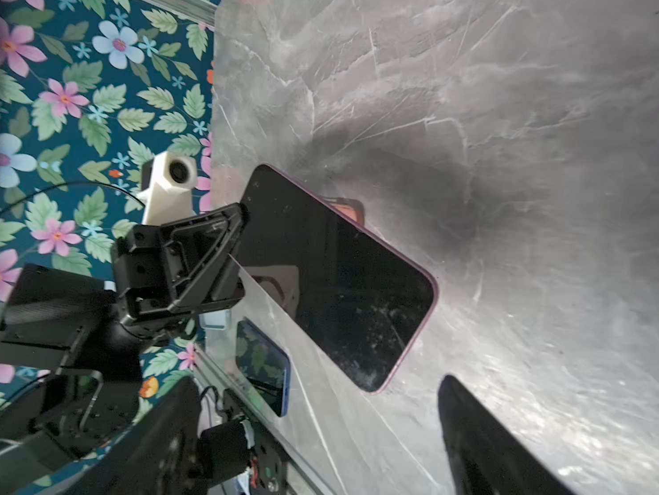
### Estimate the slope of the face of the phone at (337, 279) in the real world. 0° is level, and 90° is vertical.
19°

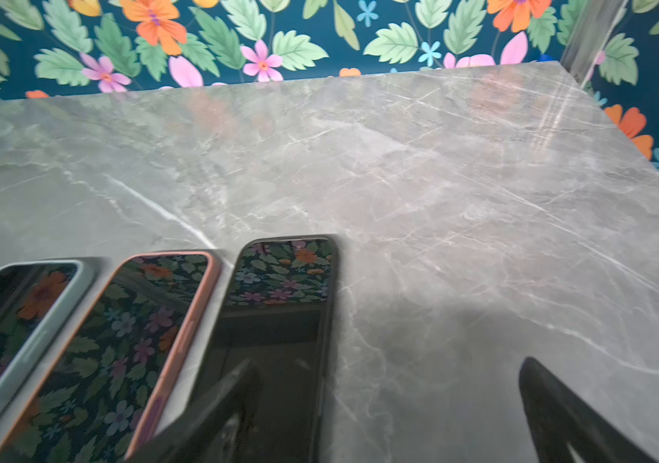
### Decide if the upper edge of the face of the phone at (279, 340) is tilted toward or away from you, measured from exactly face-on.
Away

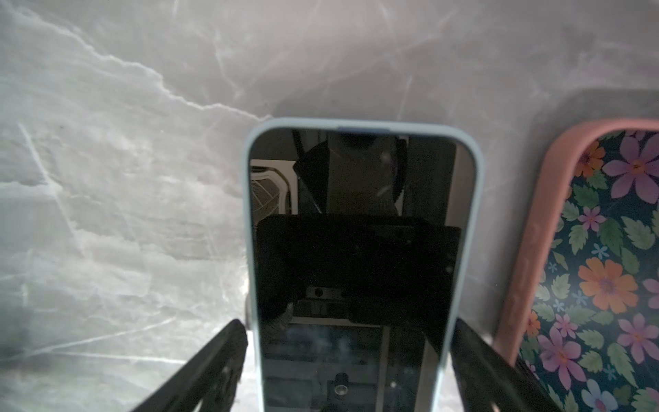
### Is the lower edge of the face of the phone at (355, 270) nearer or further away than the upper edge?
Further away

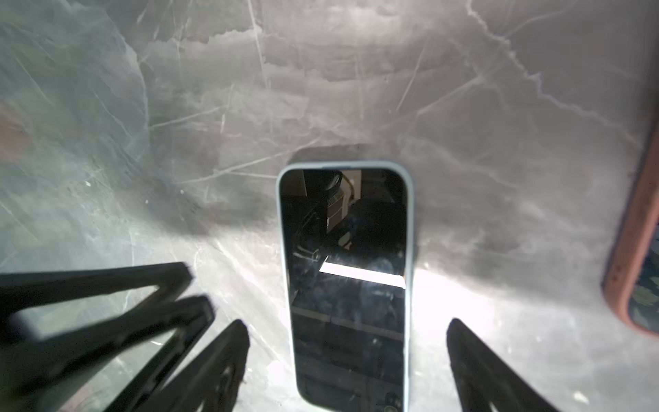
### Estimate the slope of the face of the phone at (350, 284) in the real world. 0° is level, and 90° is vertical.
1°

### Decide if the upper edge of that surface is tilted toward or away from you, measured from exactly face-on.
Toward

